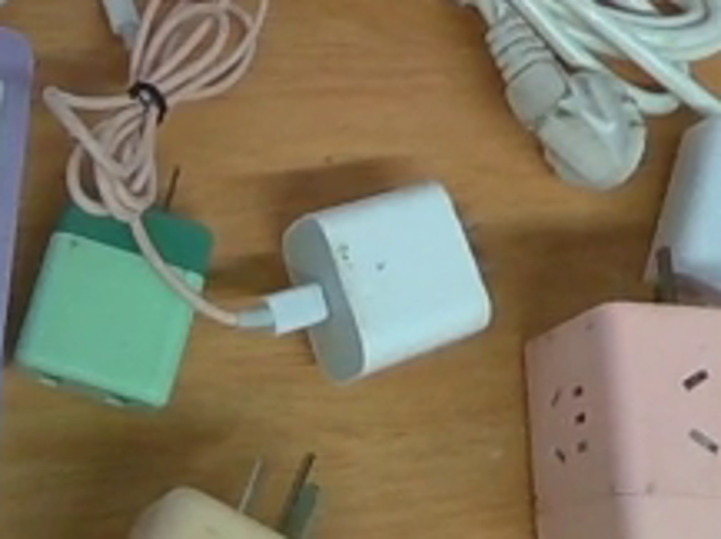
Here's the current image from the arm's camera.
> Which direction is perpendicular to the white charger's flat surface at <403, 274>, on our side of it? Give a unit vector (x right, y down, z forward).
(0.39, -0.28, -0.88)
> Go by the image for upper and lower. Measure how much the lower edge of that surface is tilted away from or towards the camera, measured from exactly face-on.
18° towards
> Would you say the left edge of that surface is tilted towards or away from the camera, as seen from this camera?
towards
